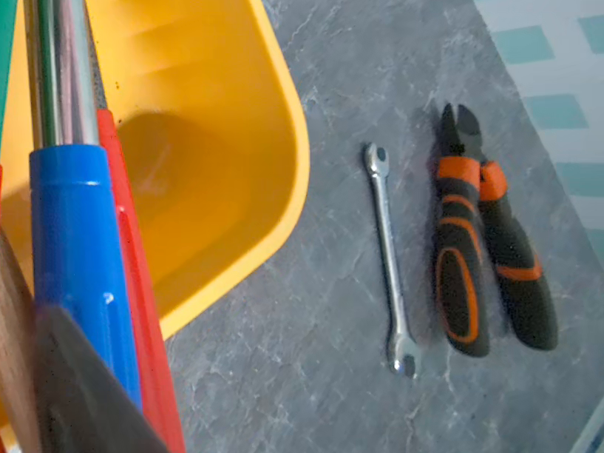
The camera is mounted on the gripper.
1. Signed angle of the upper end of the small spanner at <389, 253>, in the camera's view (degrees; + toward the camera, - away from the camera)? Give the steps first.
Ends: upper <373, 142>; lower <406, 376>
Axis, lower to upper (right, down, forward): (-0.02, -1.00, -0.07)
Result: 6
